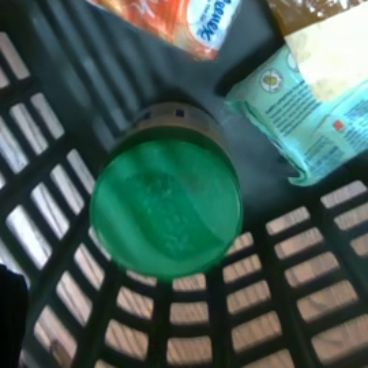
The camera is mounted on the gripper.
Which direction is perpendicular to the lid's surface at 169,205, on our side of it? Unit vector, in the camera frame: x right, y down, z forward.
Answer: [0.02, 0.27, -0.96]
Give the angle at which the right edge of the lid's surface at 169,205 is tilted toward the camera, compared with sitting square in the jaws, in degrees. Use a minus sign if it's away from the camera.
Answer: -6
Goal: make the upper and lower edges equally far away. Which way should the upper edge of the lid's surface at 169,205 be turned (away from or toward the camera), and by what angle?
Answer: turn it 19 deg away from the camera
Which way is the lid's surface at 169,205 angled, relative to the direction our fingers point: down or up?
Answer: up
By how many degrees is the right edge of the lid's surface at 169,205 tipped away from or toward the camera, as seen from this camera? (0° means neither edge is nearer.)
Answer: 0 deg
